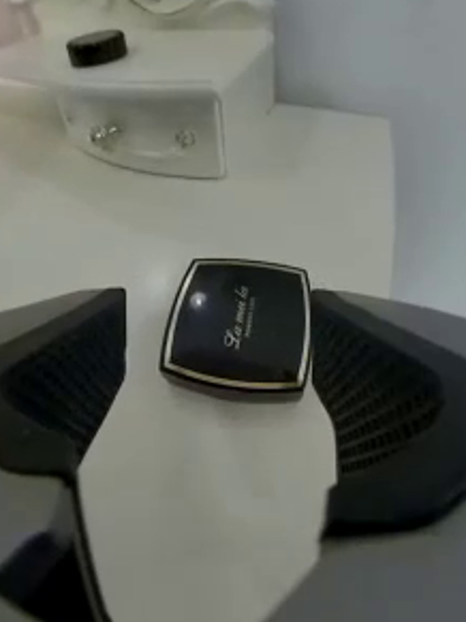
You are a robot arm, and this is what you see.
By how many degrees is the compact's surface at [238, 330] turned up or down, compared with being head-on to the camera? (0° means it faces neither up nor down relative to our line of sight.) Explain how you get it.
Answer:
Normal (right, down, forward): x=-0.05, y=-0.40, z=-0.92
Result: up by 20°
